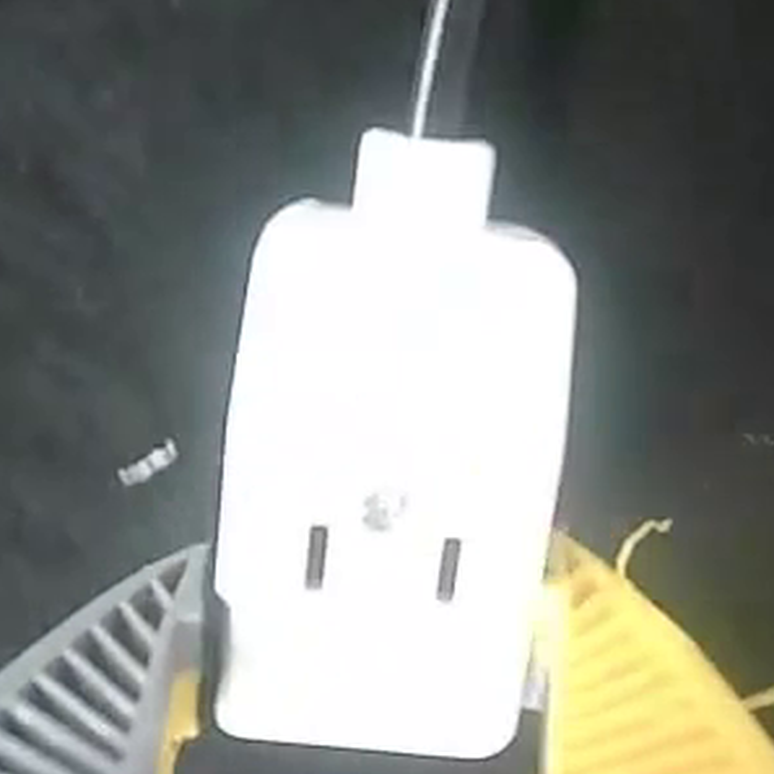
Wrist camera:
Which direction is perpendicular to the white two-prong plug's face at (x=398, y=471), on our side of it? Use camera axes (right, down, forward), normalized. [0.04, 0.16, -0.99]
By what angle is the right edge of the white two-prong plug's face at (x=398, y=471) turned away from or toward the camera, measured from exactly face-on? 3 deg away from the camera
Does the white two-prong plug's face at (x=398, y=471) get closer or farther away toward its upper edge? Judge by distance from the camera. closer
